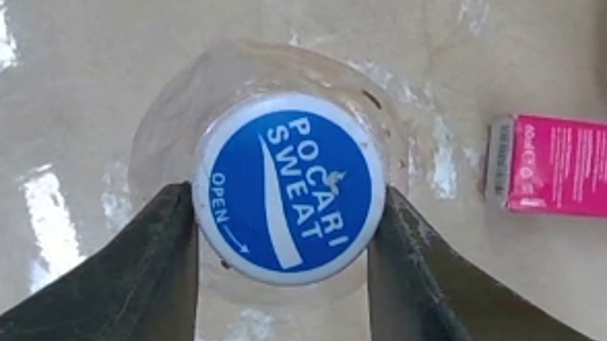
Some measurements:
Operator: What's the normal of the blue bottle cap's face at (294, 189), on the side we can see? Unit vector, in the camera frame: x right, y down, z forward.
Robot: x=0.09, y=0.03, z=-1.00
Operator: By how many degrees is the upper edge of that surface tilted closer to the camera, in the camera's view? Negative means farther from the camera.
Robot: 3
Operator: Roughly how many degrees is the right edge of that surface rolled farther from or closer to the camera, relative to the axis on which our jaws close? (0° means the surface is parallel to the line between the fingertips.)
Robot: 4° farther.
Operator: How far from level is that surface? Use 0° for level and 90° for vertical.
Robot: 2°.
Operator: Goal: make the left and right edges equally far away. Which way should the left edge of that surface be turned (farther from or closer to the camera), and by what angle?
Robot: Turn it 4° farther from the camera.
